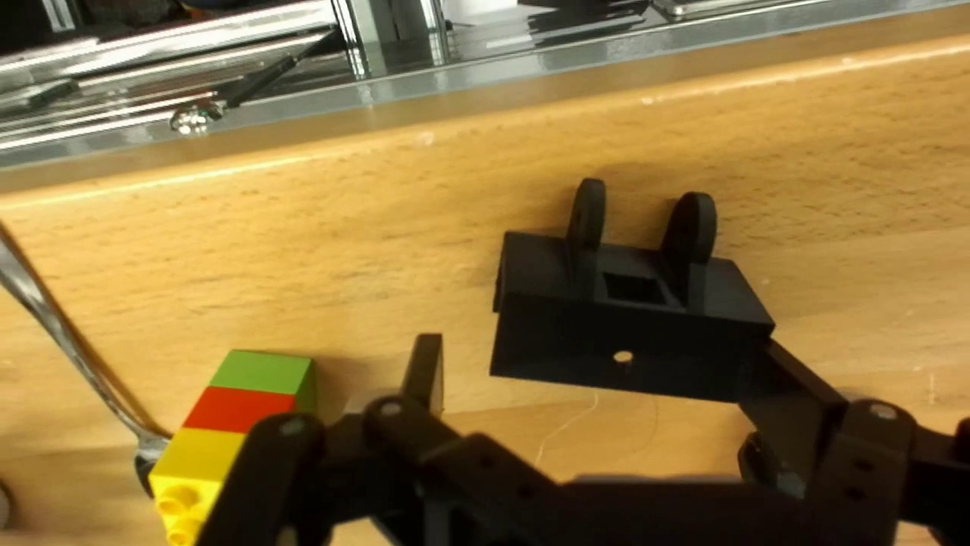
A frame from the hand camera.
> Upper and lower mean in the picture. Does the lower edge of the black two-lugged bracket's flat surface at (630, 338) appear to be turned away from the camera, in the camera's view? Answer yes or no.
yes
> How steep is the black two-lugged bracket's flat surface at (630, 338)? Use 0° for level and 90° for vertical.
5°
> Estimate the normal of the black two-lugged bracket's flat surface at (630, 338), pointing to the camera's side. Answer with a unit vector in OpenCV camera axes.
[-0.06, 0.46, -0.89]
